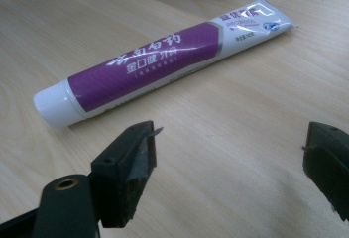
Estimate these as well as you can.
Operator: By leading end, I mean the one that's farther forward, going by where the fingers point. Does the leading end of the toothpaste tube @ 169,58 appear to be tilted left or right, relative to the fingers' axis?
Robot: Right
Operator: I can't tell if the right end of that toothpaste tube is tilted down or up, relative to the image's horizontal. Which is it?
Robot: Up
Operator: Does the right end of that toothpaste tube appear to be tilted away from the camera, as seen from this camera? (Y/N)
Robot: Y
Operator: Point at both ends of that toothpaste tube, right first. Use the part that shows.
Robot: 290,6 and 41,115
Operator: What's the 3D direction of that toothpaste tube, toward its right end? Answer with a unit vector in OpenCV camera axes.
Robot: x=0.88, y=-0.46, z=0.12
